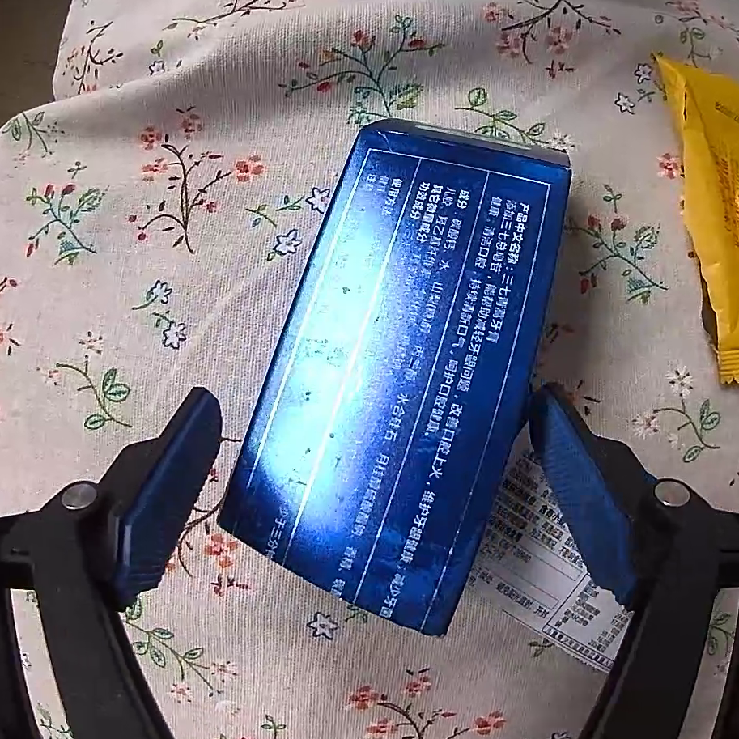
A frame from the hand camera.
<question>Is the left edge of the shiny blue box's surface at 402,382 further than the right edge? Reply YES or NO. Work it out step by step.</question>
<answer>Normal (right, down, forward): [-0.24, -0.12, -0.96]
Result: YES</answer>
